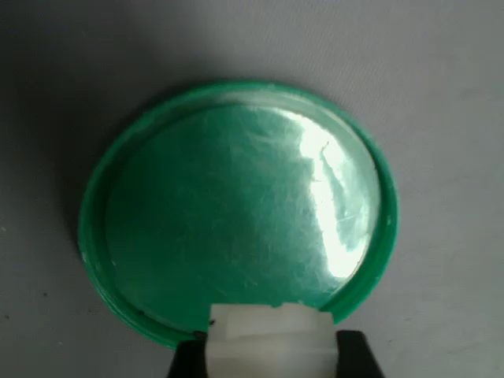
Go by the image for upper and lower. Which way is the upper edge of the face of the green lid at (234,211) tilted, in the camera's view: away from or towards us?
Towards
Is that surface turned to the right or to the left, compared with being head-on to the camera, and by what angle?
Right by 5°
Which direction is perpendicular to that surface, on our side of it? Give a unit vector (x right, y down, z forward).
x=0.11, y=0.39, z=-0.91
